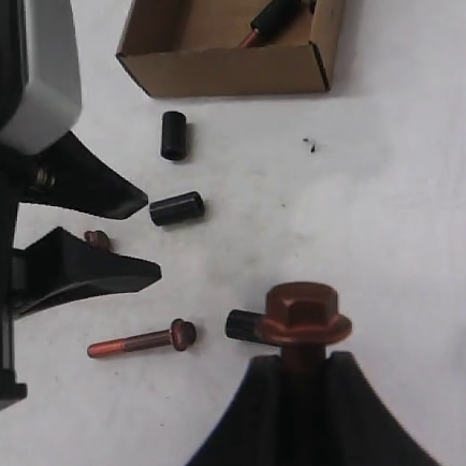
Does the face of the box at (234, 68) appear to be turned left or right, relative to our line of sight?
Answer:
left
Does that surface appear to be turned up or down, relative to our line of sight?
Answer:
down
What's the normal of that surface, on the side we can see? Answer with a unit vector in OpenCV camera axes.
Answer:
x=-0.15, y=0.93, z=-0.33
